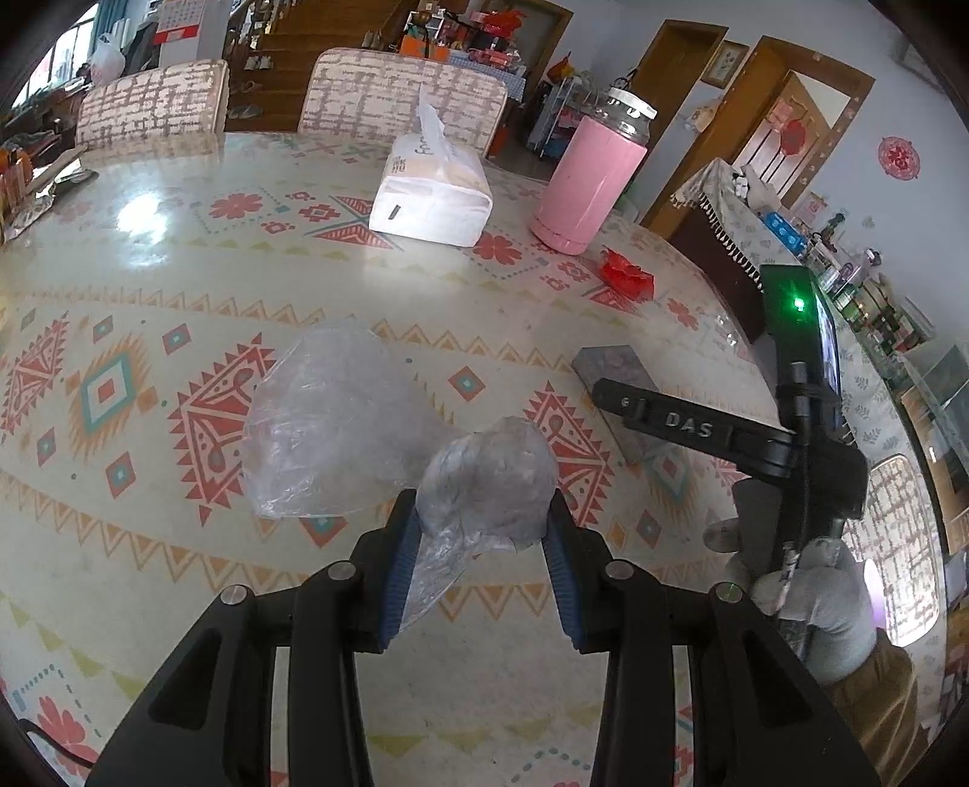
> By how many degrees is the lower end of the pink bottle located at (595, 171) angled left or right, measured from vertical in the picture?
30° left.
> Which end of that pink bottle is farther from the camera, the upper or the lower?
The lower end.
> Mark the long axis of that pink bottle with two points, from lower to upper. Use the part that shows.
(551, 247) and (637, 97)
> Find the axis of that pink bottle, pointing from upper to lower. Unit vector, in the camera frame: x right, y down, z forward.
[-0.35, 0.59, 0.73]
